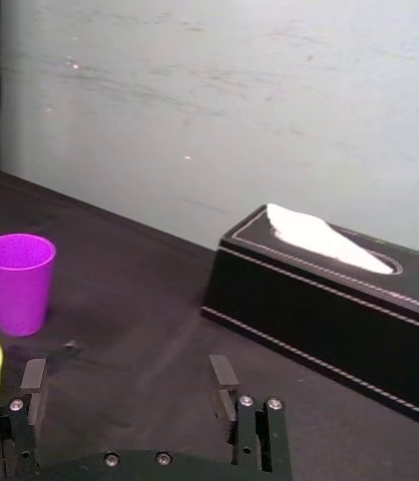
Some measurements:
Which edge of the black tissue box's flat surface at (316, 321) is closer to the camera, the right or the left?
the right edge
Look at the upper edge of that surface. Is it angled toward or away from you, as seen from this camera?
toward
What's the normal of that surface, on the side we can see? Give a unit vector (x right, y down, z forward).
x=-0.43, y=0.34, z=-0.84
